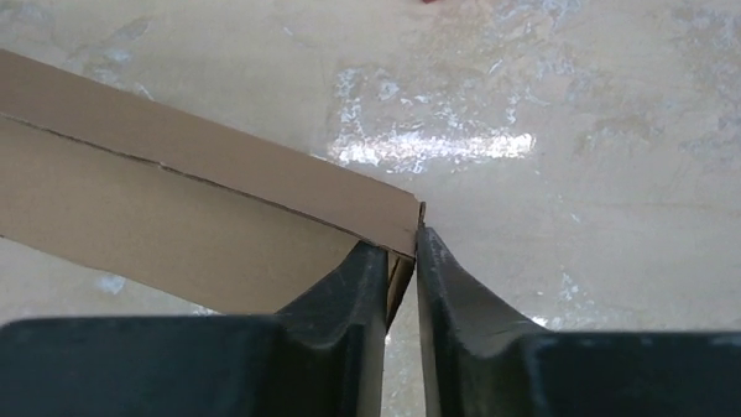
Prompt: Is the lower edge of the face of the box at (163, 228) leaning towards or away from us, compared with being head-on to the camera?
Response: away from us

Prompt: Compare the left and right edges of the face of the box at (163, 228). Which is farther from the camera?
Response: the left edge

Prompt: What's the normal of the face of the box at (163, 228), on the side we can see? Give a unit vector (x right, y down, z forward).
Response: [-0.19, 0.13, -0.97]

